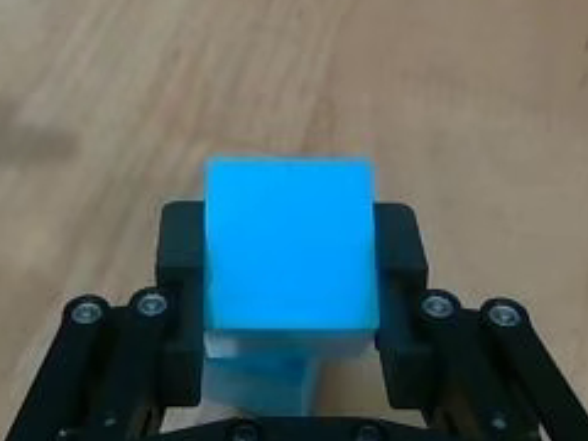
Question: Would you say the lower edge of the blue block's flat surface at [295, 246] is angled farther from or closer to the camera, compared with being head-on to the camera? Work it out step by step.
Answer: Normal (right, down, forward): x=0.06, y=-0.29, z=-0.95
Result: Closer.

